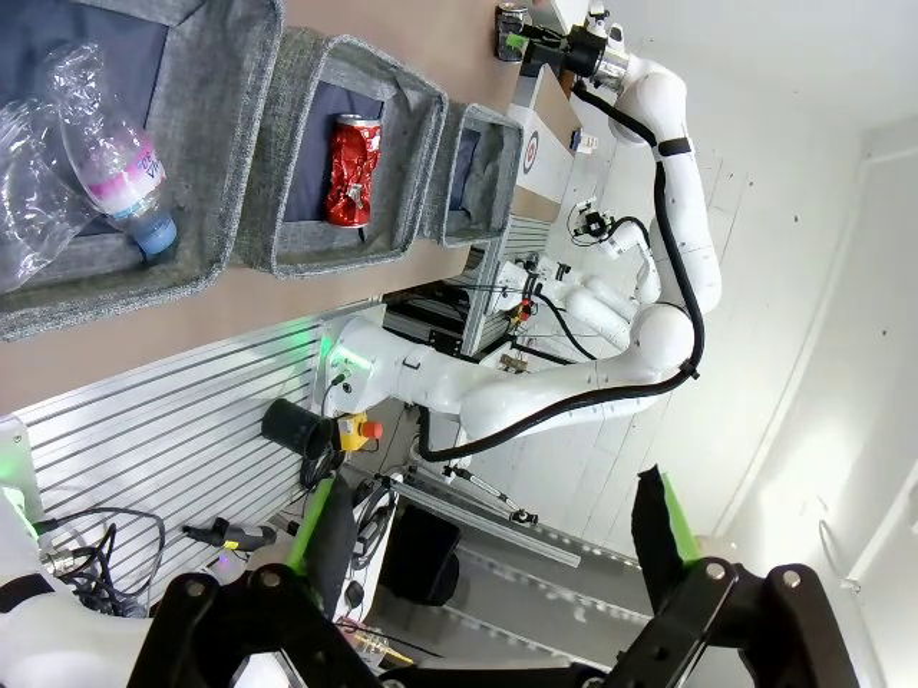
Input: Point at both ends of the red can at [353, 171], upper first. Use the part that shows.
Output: [360, 115] and [346, 226]
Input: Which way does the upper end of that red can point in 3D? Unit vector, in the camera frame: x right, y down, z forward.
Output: (0.19, -0.81, -0.55)
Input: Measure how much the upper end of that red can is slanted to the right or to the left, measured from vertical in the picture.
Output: To the right by 7°.
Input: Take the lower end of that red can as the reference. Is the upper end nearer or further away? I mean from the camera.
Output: Nearer.
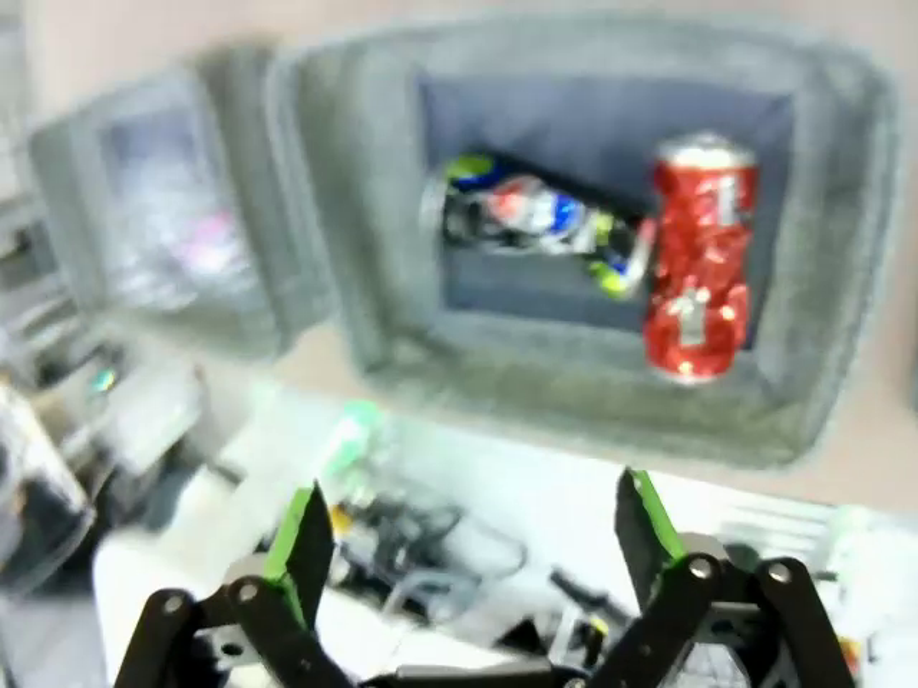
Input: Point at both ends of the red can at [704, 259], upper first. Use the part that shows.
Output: [710, 133] and [689, 384]
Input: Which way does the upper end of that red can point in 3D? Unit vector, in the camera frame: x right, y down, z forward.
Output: (-0.12, -0.85, -0.51)
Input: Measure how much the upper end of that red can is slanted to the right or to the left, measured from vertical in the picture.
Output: To the right by 5°.
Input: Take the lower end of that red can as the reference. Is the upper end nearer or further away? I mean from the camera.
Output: Nearer.
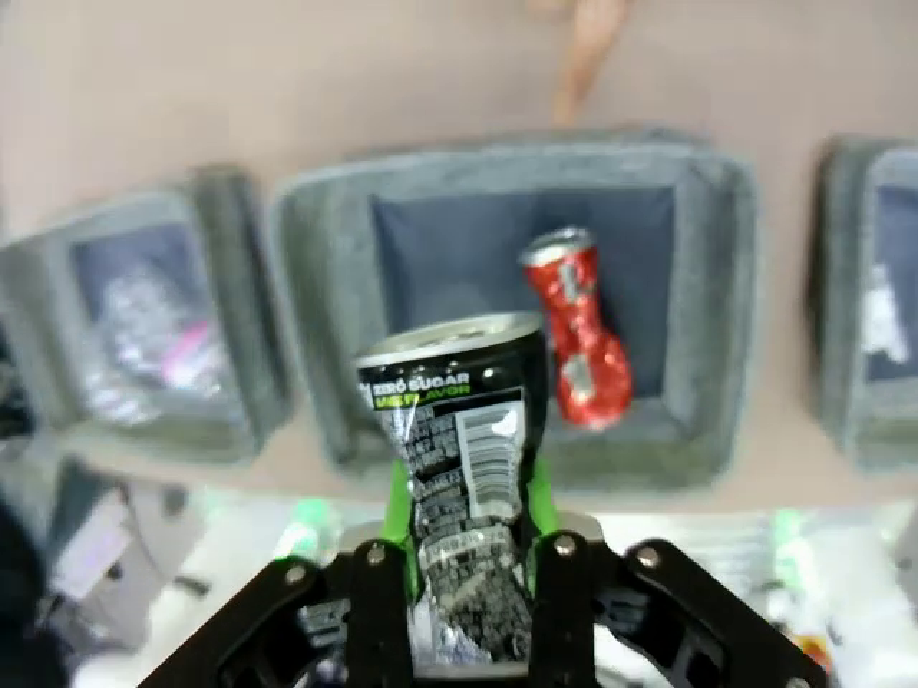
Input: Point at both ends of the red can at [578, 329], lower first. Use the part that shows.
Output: [603, 427] and [549, 232]
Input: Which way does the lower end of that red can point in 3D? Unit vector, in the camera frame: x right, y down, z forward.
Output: (0.34, 0.87, 0.37)
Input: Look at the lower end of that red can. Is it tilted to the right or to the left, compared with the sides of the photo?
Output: To the right.
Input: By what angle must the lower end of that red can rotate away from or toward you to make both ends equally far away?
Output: Turn it toward me by 25°.
